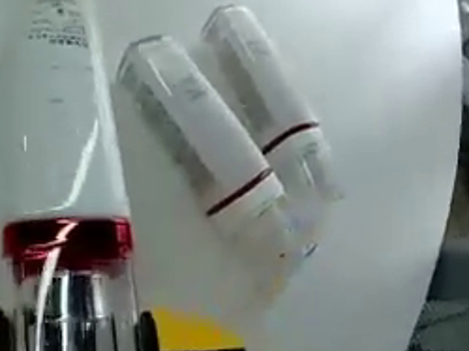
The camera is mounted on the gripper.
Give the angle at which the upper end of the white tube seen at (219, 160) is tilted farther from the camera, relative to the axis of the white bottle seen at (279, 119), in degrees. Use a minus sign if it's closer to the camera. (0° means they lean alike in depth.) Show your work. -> Ends: upper (133, 42); lower (295, 281)
Axis, lower to upper (right, down, forward): (-0.57, -0.82, 0.00)
Other ends: upper (215, 10); lower (332, 234)
Other axis, lower to upper: (-0.42, -0.90, 0.13)
Result: -8
